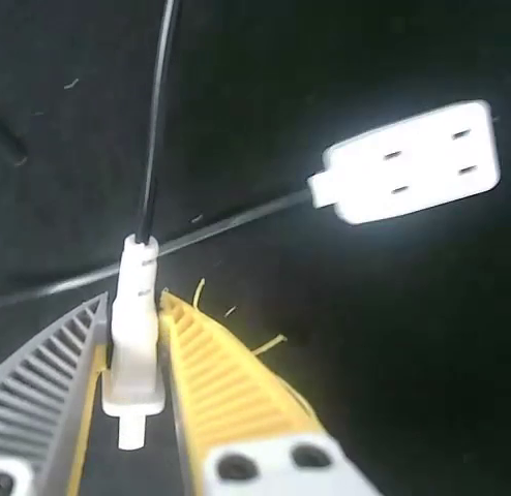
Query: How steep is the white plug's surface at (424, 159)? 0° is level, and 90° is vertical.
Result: 3°.
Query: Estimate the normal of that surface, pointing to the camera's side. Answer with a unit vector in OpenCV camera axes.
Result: [0.05, 0.19, -0.98]
